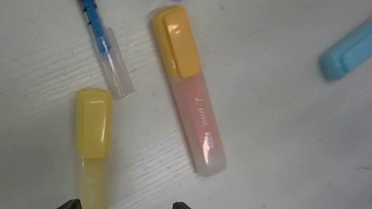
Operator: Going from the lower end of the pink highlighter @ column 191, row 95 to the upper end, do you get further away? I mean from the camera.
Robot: No
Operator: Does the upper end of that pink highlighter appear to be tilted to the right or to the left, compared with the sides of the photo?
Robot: To the left
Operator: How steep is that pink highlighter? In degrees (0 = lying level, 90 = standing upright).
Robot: 3 deg
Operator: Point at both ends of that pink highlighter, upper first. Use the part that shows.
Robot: column 165, row 8 and column 213, row 174
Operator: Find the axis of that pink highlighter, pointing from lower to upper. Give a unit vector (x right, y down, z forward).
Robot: x=-0.30, y=-0.94, z=-0.17
